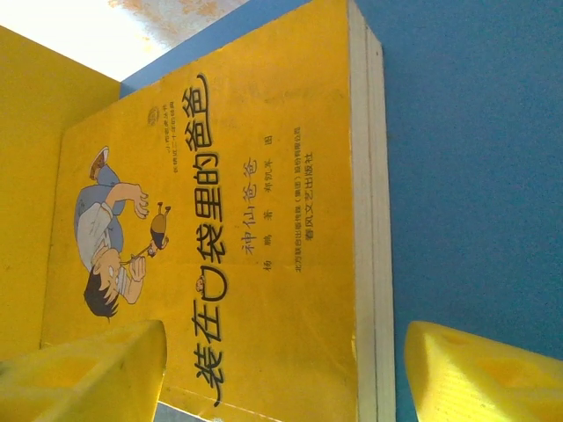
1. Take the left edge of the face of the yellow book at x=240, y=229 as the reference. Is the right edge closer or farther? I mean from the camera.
closer
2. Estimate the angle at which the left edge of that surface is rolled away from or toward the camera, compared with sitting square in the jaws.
37° away
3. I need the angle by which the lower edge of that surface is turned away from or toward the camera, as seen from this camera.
6° toward
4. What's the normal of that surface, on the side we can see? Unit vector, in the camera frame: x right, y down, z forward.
x=-0.61, y=-0.12, z=-0.78
